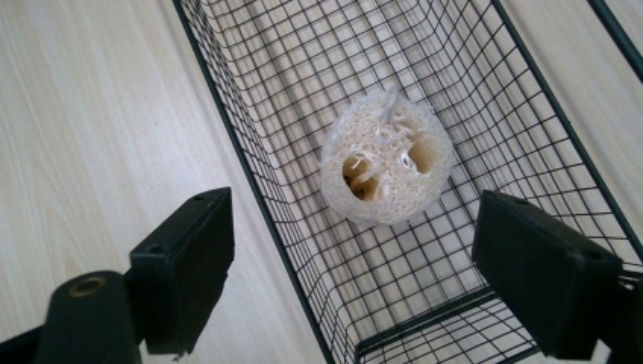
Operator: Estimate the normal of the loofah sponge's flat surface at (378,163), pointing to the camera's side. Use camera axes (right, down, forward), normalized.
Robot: x=0.04, y=0.09, z=-0.99
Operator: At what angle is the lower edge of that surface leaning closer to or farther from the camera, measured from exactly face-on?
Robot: 2 deg farther.
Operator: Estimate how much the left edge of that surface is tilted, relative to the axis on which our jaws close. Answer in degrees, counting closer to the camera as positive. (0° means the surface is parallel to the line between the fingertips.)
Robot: 2
